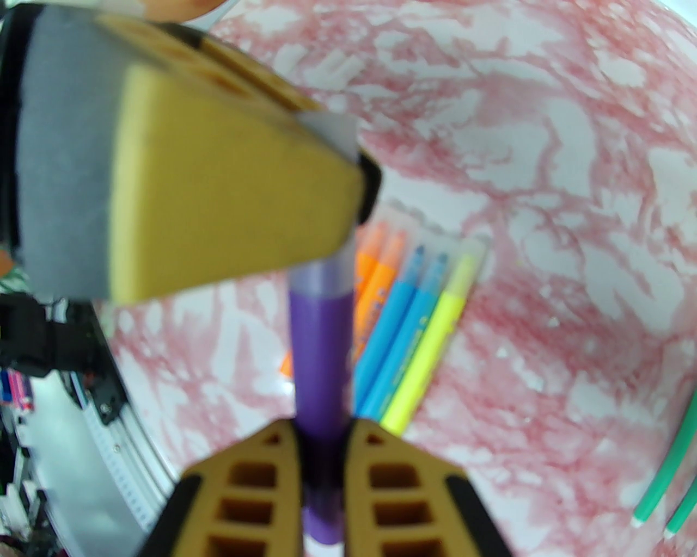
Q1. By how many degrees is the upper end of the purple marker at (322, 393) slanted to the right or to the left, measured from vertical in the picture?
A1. 0 deg

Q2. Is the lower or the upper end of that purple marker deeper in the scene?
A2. the lower end

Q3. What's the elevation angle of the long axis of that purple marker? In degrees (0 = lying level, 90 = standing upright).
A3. 22 deg

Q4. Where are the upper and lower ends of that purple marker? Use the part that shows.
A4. (322, 234) and (323, 544)

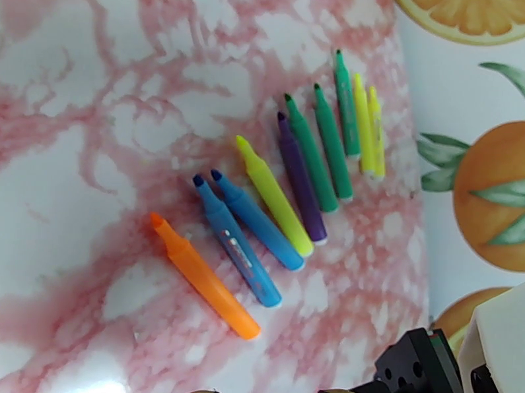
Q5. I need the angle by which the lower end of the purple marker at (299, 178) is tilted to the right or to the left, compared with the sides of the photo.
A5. to the right by 17 deg

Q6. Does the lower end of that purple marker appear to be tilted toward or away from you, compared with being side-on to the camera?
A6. away from me

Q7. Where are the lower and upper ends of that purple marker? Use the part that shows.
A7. (320, 244) and (278, 112)

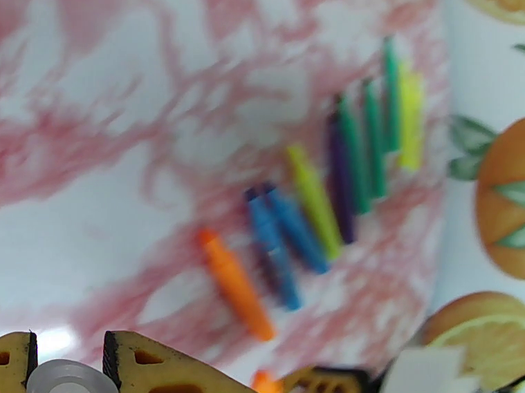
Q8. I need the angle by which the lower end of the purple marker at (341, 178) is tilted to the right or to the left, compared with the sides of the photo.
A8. to the right by 7 deg

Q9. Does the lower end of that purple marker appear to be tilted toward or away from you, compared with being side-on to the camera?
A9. away from me

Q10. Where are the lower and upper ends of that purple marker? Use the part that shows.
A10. (347, 243) and (330, 113)

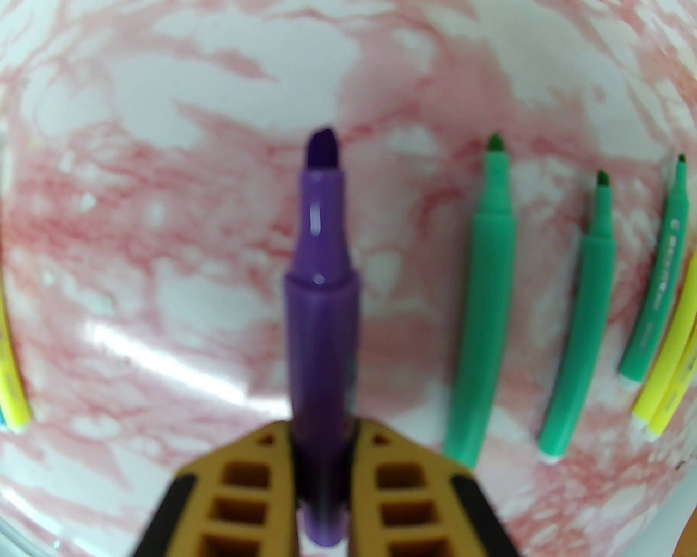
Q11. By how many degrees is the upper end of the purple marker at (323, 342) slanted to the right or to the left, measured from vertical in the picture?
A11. to the left by 1 deg

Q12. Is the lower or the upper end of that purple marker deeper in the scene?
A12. the lower end

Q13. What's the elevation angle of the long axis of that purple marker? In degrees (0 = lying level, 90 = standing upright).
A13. 8 deg

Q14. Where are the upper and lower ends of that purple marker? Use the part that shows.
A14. (321, 129) and (325, 546)

